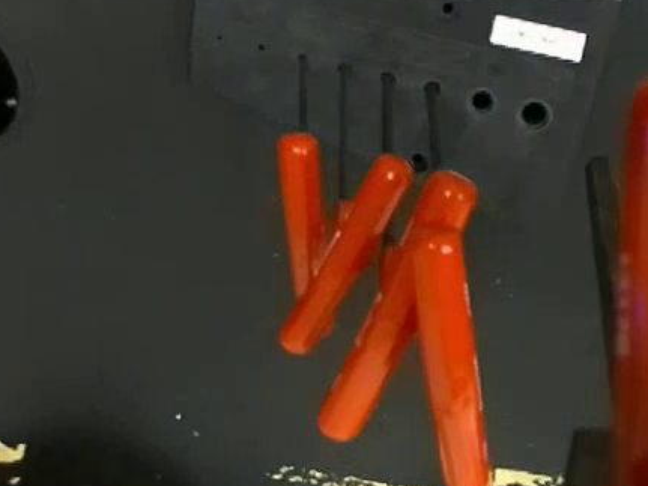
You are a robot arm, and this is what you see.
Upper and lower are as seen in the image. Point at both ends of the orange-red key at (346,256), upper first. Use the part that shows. (399,157) and (293,353)
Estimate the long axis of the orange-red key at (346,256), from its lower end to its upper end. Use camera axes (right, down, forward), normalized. [0.42, -0.80, -0.43]
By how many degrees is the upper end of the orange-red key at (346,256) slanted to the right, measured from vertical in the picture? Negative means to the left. 29
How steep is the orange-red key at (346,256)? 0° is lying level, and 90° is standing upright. 2 deg
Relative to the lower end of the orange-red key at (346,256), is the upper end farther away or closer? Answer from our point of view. Closer
